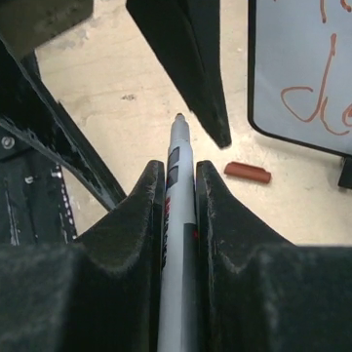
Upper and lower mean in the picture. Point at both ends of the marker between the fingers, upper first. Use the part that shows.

[181, 113] and [177, 351]

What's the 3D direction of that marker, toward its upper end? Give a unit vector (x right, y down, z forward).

x=0.02, y=-0.51, z=0.86

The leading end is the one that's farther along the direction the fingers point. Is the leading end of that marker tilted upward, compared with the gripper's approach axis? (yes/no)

no

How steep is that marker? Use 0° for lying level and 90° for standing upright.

43°

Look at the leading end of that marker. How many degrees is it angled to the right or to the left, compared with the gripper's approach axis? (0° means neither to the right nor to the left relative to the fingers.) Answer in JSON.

{"direction": "none", "degrees": 0}

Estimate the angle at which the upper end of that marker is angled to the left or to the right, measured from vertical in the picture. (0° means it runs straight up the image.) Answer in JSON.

{"direction": "right", "degrees": 1}

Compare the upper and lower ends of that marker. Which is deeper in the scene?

the upper end

